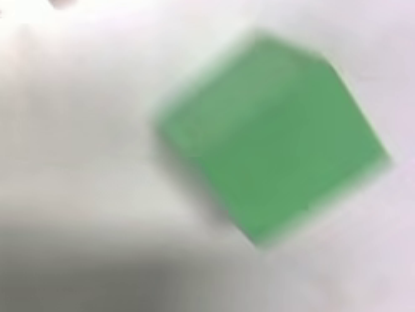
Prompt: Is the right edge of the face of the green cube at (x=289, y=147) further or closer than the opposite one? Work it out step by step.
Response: Normal (right, down, forward): [0.32, 0.31, -0.90]
Result: Further.

